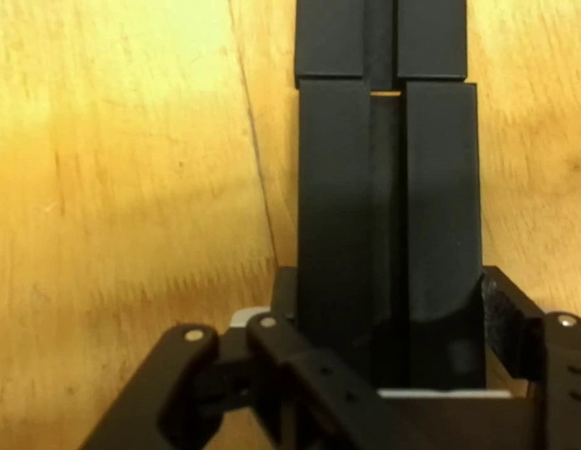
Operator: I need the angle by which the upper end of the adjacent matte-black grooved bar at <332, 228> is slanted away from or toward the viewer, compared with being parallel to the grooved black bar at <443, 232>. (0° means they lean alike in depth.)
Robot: 0°
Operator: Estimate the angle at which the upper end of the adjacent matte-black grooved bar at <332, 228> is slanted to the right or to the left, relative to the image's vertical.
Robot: To the left by 2°
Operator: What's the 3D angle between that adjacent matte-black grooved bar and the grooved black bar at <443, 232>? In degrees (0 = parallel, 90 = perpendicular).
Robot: 1°
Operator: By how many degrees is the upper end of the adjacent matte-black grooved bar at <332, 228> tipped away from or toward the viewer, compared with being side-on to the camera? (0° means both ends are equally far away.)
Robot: Away from the viewer by 8°
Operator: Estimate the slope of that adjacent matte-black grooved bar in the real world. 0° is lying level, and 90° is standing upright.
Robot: 0°
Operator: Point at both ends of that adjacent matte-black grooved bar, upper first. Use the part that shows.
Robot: <328, 78> and <336, 378>
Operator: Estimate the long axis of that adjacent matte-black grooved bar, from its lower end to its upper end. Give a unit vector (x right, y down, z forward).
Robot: [-0.02, -0.99, 0.13]
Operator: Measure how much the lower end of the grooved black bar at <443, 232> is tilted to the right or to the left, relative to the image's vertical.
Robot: To the right by 3°
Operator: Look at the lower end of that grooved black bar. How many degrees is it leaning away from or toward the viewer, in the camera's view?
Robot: Toward the viewer by 7°
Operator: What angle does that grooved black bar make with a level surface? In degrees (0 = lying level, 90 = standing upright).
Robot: 0°
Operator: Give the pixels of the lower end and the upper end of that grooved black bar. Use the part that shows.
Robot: <451, 389> and <436, 78>
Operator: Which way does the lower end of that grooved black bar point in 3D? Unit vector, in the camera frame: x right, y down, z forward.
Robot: [0.01, 0.99, -0.13]
